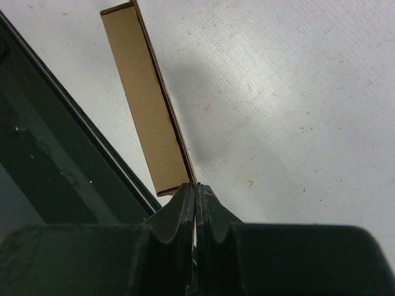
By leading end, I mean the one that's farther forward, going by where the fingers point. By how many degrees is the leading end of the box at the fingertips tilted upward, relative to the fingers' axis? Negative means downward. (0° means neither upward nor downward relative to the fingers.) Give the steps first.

Ends: upper 117,5; lower 178,191
Axis, lower to upper (right, down, forward): [-0.32, -0.95, 0.00]
Fingers: [0.00, -0.76, 0.64]
Result: 40

